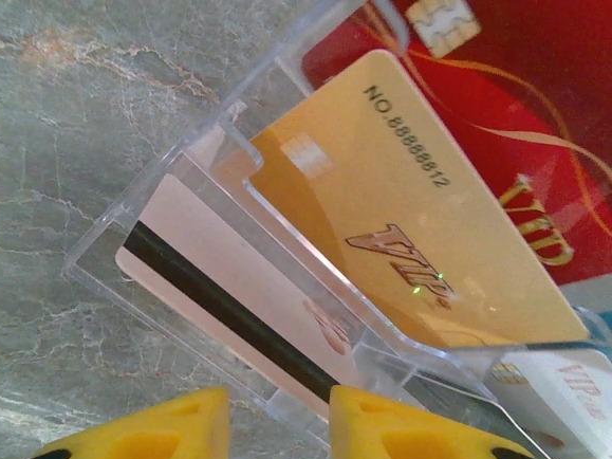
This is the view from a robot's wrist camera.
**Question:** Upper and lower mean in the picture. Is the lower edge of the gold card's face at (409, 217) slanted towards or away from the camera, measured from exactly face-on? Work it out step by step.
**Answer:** Normal (right, down, forward): (-0.35, 0.71, -0.61)
Result: Away.

